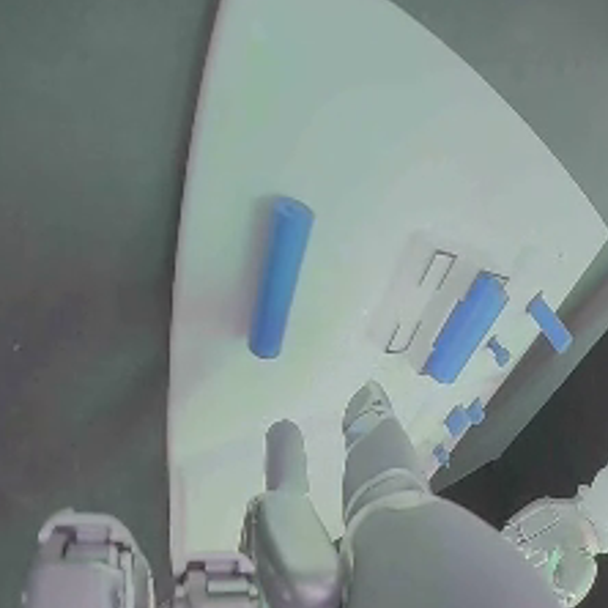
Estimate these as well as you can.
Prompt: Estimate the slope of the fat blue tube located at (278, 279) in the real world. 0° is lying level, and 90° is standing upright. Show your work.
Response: Ends: upper (298, 200); lower (261, 357)
Axis, lower to upper (right, down, forward): (0.28, -0.84, -0.47)
Up: (0.47, 0.58, -0.67)
Result: 2°

